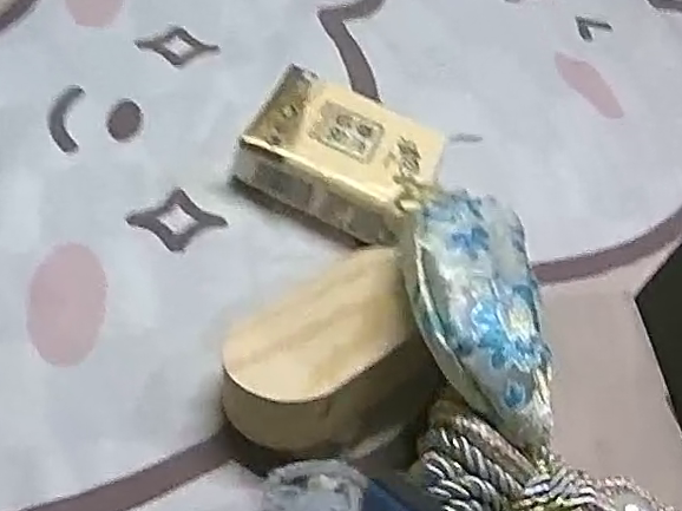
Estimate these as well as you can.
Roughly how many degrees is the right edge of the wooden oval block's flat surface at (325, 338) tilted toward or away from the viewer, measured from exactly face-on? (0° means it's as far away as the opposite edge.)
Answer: 0°
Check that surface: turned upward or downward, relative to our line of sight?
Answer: up
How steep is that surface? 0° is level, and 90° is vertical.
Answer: 18°
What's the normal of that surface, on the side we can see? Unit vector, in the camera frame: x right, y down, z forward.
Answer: x=0.01, y=-0.75, z=-0.66
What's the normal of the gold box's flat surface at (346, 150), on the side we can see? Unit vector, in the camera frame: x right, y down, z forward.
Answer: x=0.24, y=-0.57, z=-0.78
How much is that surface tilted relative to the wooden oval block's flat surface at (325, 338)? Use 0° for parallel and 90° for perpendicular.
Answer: 18°
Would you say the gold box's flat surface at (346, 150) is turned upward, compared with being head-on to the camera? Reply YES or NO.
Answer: YES
